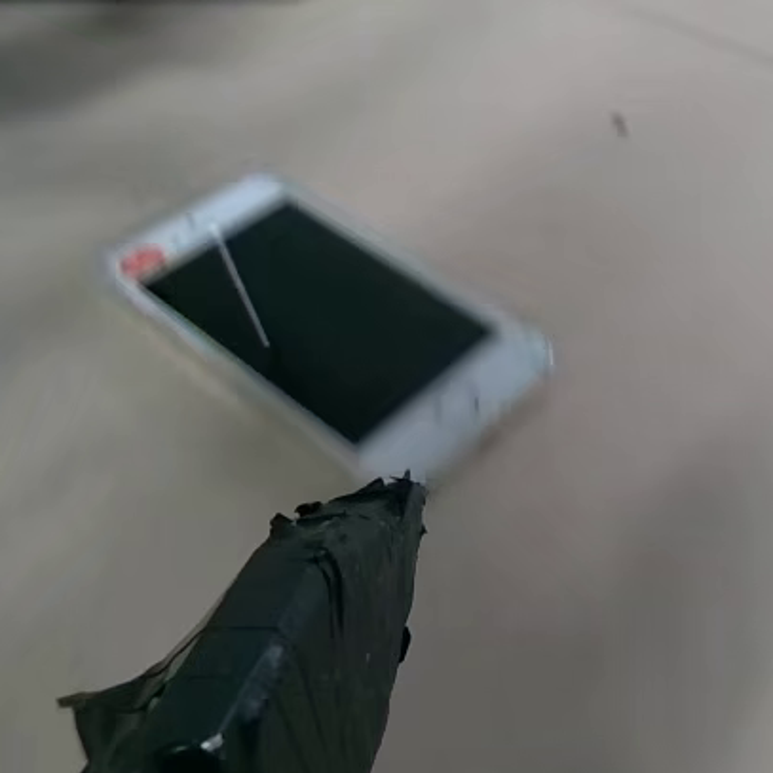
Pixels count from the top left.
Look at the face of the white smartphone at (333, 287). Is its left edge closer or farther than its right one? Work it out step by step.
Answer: Normal (right, down, forward): (-0.19, -0.63, -0.76)
Result: farther
